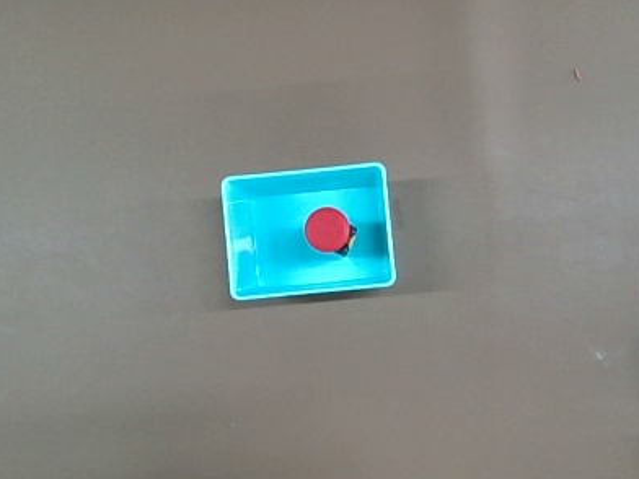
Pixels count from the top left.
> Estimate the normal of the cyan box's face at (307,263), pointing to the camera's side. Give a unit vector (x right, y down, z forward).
[-0.12, -0.07, -0.99]
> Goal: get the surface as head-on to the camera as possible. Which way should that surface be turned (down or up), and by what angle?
turn it down by 2°
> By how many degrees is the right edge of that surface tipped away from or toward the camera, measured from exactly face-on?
toward by 8°
